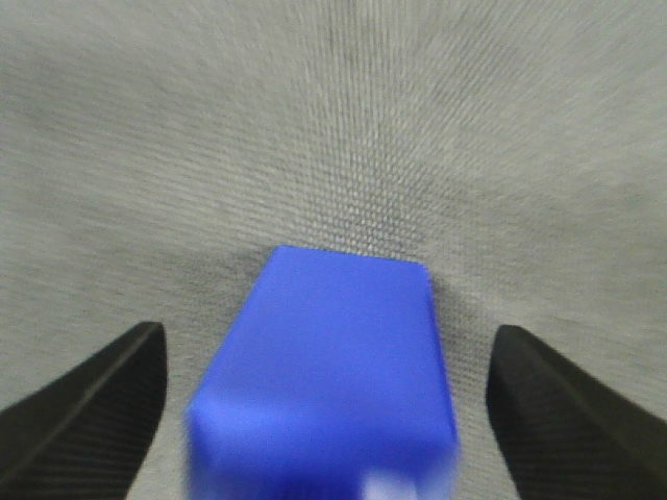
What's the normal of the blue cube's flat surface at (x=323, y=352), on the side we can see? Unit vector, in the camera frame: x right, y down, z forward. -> x=0.08, y=-0.91, z=-0.40
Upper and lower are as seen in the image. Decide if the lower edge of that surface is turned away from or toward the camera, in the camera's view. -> Toward the camera
